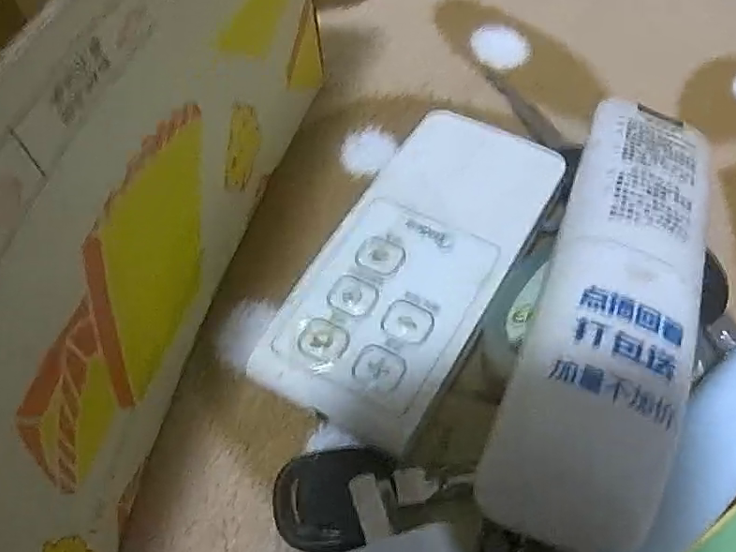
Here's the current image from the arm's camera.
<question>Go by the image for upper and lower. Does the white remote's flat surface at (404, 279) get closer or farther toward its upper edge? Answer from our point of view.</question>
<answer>farther</answer>
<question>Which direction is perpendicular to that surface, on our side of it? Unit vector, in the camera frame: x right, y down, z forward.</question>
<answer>x=-0.11, y=-0.50, z=-0.86</answer>
